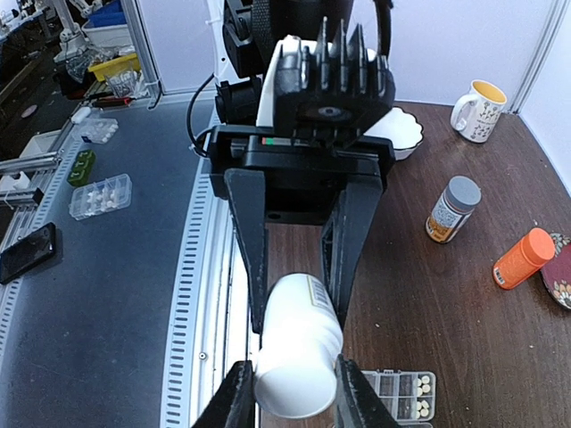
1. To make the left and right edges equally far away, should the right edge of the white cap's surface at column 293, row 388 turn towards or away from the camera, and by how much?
turn it towards the camera by 2 degrees
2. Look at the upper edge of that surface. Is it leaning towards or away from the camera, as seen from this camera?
towards
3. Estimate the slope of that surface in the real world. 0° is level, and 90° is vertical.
39 degrees
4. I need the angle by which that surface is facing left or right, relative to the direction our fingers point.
right by 1 degree
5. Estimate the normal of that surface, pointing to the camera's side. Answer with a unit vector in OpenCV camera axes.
[0.00, 0.09, -1.00]
